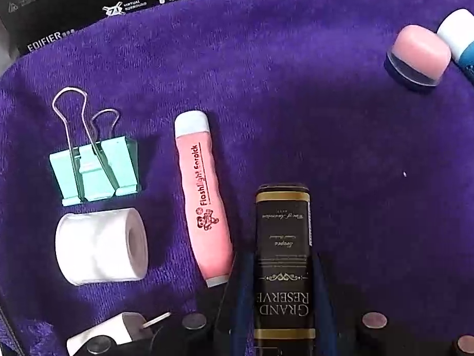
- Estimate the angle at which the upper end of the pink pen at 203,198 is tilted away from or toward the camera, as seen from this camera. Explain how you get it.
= Ends: upper 189,110; lower 221,284
Axis, lower to upper (right, down, forward): x=-0.20, y=-0.90, z=0.40
Result: away by 23 degrees
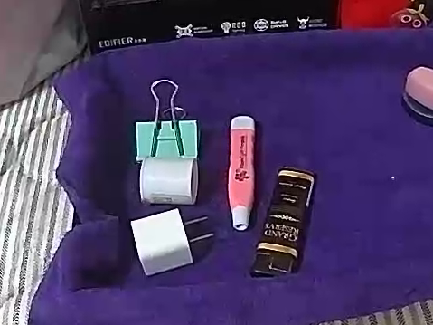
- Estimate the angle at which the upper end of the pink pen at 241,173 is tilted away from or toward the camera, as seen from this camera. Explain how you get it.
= Ends: upper 242,116; lower 240,230
Axis, lower to upper (right, down, forward): x=0.04, y=-0.76, z=0.65
Result: away by 40 degrees
